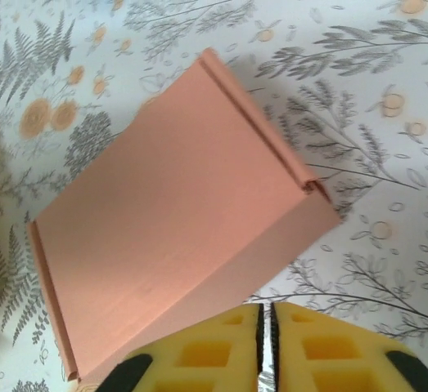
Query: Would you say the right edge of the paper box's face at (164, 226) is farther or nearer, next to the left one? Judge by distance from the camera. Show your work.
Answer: Normal (right, down, forward): x=-0.51, y=-0.23, z=-0.83
Result: Nearer.
